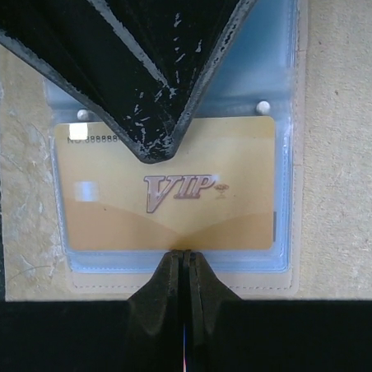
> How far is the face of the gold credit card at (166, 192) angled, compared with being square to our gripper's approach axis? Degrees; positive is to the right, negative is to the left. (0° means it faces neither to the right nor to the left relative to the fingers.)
-5
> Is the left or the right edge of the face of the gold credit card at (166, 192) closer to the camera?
the right edge
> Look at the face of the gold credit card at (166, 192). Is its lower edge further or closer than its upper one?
further
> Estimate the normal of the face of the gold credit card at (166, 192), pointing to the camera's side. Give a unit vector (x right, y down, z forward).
(-0.09, 0.28, -0.96)
